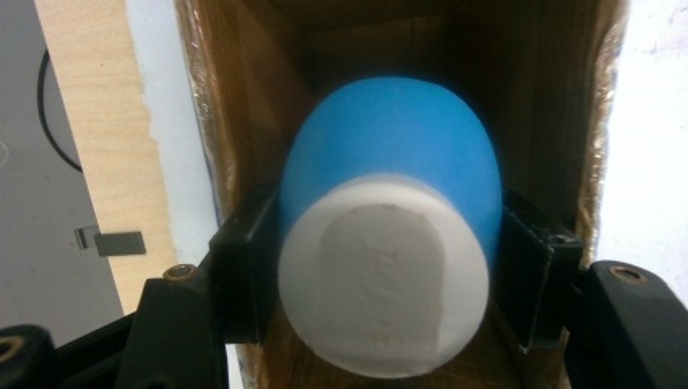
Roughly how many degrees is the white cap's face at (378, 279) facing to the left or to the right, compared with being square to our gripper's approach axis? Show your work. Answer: Normal (right, down, forward): [-0.09, 0.20, -0.98]
Fingers: [0.00, -0.30, 0.95]
Result: to the left by 5°
